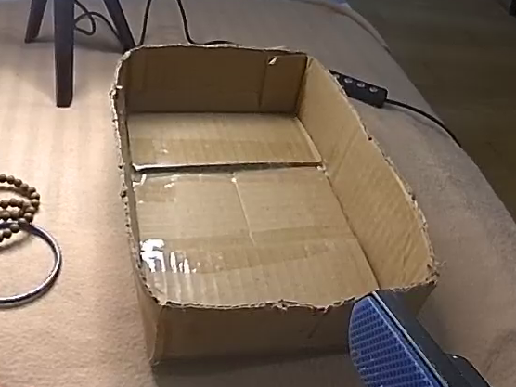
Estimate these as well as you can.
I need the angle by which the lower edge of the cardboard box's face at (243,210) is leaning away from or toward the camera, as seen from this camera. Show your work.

Normal (right, down, forward): (0.18, -0.74, -0.65)
Result: 47° toward

